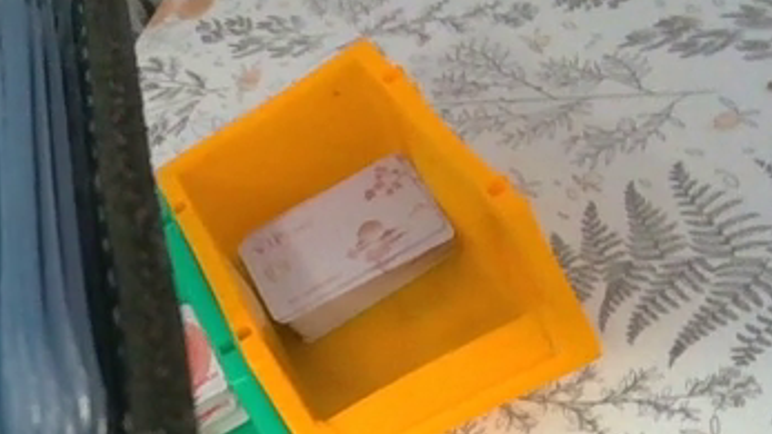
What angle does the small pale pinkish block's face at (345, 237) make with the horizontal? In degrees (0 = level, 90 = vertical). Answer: 3°
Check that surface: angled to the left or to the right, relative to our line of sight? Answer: To the left
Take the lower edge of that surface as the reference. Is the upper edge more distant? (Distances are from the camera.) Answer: Yes
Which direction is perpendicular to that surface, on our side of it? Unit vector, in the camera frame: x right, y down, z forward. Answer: [-0.27, -0.57, -0.78]
